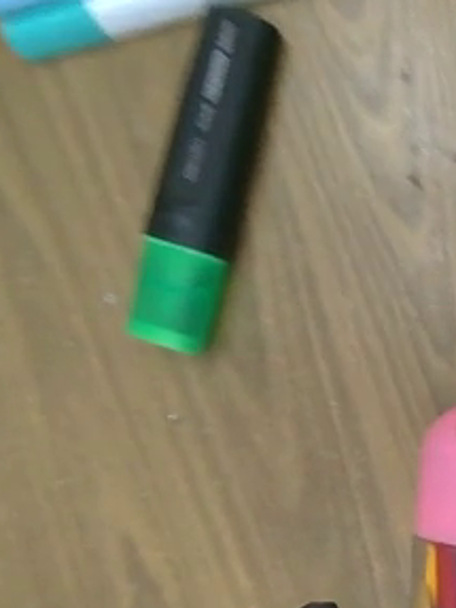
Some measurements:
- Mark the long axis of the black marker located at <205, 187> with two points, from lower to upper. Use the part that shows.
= <166, 347> and <247, 12>
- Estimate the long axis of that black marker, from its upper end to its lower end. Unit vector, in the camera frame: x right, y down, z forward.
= (-0.27, 0.96, 0.00)
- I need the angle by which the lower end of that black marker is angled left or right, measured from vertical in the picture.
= left by 14 degrees
